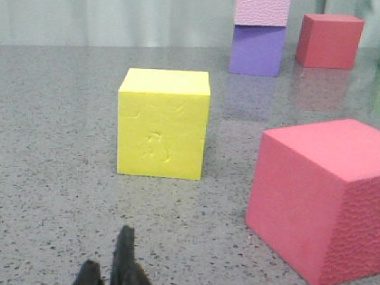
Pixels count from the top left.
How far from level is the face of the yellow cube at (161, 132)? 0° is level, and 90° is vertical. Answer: 89 deg
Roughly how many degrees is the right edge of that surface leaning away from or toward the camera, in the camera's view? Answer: Toward by 4 deg
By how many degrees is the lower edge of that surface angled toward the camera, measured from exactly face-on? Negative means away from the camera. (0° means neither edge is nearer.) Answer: -21
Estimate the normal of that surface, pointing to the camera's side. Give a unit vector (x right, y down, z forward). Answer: (-0.01, 0.37, -0.93)
